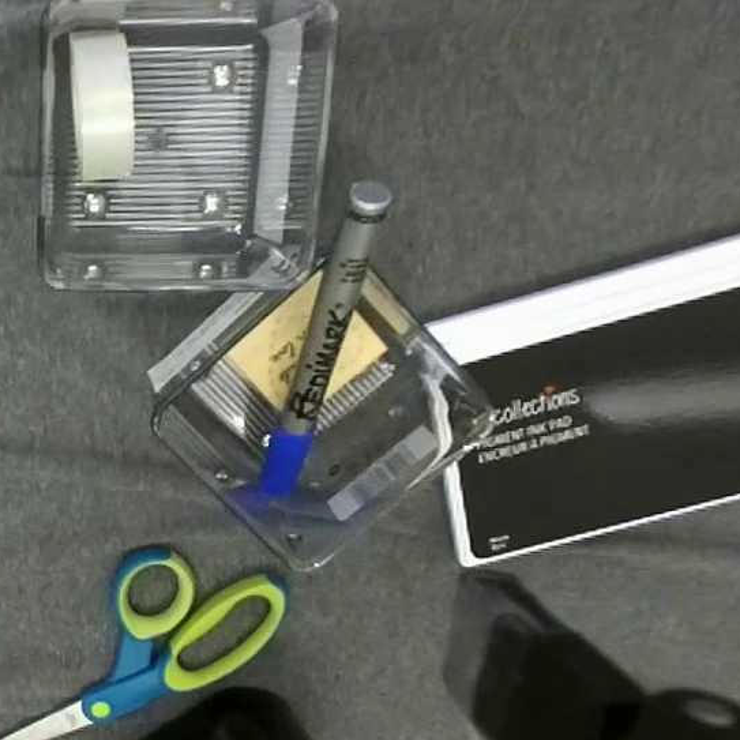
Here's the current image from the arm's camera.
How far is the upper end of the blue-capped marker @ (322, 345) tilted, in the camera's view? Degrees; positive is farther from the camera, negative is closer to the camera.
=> -49
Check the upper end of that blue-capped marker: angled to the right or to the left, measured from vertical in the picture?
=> To the right.
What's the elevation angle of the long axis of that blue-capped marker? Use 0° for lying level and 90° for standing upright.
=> 34°.
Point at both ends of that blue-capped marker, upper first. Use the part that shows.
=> (376, 182) and (272, 496)
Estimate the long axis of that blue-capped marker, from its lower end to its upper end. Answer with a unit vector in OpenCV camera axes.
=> (0.23, -0.63, -0.74)
